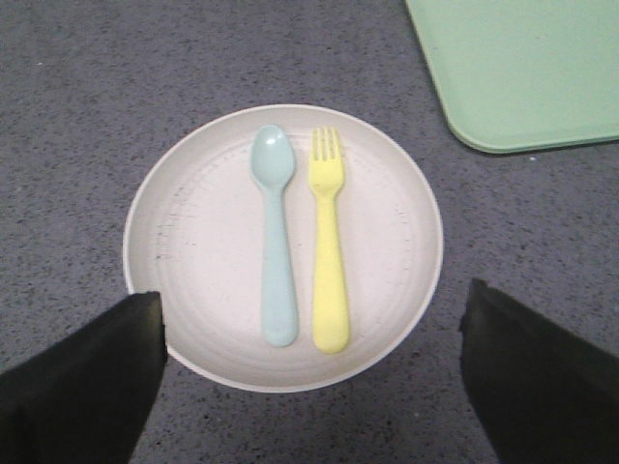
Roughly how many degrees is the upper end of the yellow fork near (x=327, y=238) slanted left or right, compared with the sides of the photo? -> 1 deg left.
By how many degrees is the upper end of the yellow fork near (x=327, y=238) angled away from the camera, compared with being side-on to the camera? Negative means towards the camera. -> 30
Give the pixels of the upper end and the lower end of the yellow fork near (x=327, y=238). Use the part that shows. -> (x=324, y=127) and (x=330, y=353)
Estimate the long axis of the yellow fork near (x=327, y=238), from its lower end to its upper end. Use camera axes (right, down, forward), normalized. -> x=0.00, y=-0.87, z=0.49
